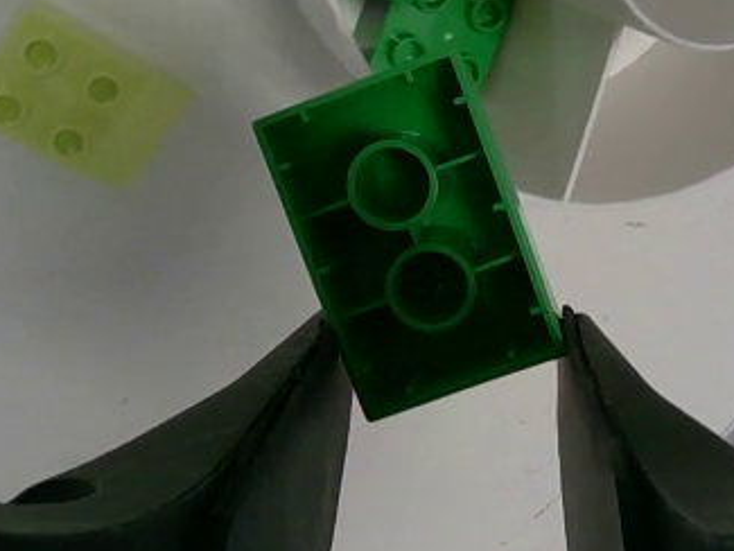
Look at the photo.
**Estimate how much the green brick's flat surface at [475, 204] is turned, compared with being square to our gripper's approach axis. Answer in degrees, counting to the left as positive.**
-1

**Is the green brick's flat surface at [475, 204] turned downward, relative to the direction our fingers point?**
no

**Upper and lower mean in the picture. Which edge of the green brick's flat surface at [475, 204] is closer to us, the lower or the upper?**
the upper edge

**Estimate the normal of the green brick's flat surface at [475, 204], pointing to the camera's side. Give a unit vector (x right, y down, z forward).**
[-0.13, 0.24, -0.96]

